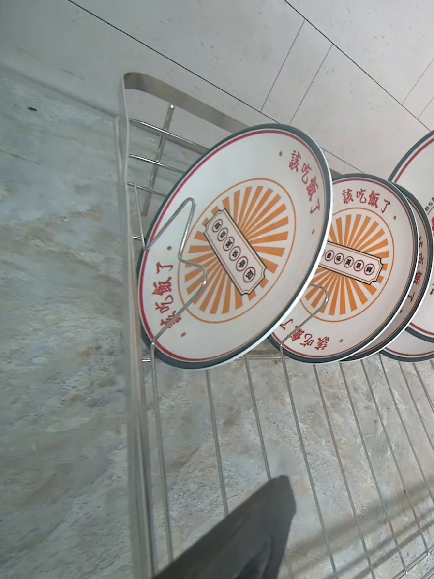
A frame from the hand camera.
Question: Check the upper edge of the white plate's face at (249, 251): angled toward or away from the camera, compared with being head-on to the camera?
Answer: Away

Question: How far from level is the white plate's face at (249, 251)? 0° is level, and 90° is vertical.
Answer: 70 deg

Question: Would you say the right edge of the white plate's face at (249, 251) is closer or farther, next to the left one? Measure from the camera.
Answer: Closer

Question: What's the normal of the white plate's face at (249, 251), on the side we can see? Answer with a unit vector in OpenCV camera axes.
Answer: [-0.77, -0.33, -0.55]

